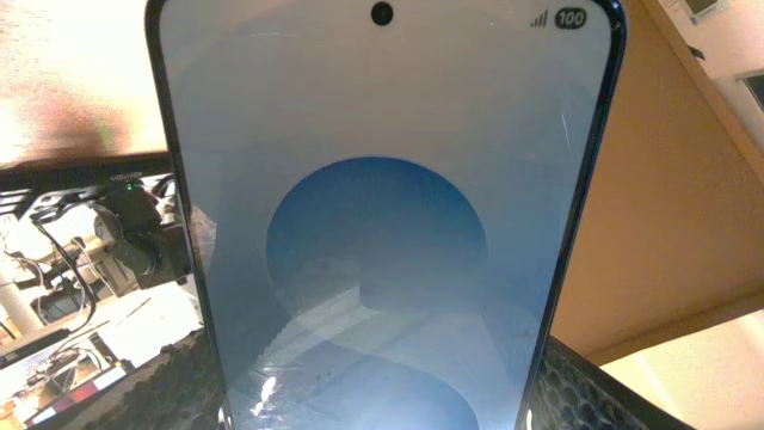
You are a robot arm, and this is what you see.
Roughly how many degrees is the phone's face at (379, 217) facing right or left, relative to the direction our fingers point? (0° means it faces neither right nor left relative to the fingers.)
left by 2°

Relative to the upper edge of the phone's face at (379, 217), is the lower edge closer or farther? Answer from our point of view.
farther

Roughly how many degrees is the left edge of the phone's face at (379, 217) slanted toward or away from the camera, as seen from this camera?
away from the camera by 3°

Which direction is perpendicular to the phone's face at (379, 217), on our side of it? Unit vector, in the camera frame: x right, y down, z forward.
[-0.04, 0.36, -0.93]

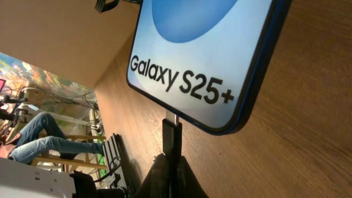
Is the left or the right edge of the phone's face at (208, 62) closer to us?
the right edge

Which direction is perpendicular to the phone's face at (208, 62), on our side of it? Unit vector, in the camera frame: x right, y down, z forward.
[-0.70, -0.09, -0.71]

